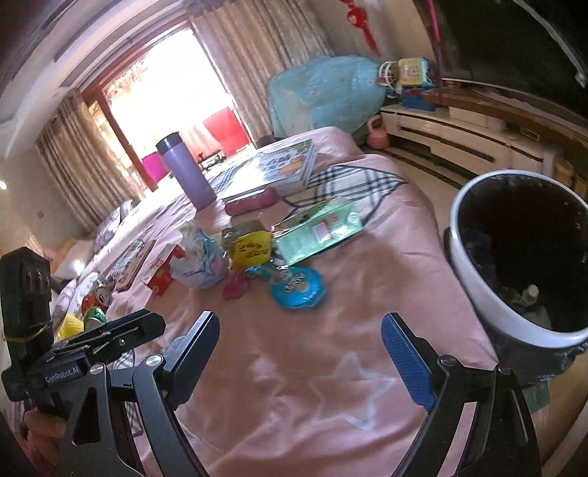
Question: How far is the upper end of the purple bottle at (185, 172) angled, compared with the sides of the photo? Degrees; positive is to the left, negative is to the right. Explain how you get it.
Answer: Ends: upper (165, 137); lower (208, 206)
Result: 32

